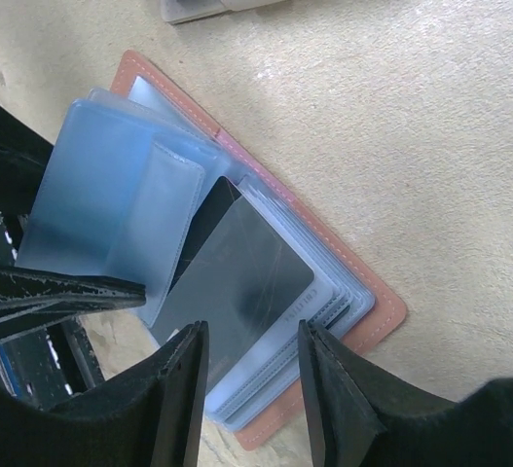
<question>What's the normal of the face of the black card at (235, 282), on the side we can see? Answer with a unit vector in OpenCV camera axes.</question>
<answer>(-0.51, 0.17, -0.84)</answer>
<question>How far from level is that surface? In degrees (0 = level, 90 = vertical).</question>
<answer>1°.</answer>
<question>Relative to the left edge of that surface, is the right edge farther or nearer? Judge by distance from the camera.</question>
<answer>Nearer.</answer>
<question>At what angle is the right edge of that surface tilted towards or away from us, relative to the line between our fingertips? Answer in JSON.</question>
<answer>{"direction": "towards", "degrees": 31}</answer>
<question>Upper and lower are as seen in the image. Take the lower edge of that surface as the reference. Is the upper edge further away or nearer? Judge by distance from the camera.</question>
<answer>Nearer.</answer>
